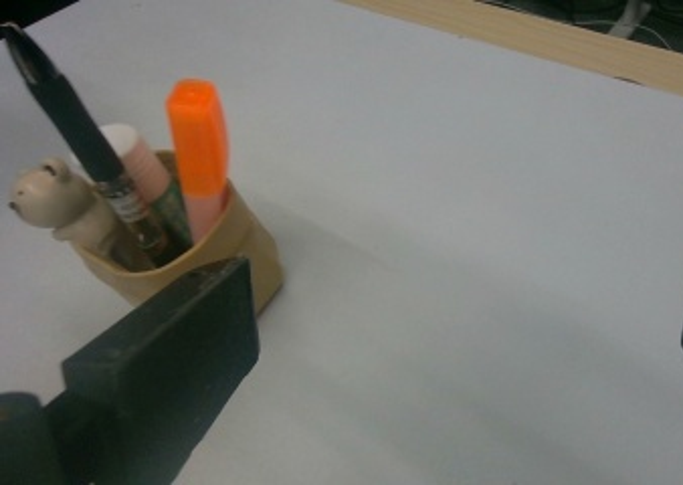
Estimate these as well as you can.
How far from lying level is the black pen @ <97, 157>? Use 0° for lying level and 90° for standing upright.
82°
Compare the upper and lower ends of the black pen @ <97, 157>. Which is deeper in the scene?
The lower end
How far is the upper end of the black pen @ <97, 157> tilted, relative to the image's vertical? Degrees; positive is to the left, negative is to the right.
34
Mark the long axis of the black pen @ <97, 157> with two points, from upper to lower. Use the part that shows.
<5, 24> and <166, 262>
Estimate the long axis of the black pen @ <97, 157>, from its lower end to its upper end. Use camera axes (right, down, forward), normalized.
[-0.11, -0.66, -0.75]
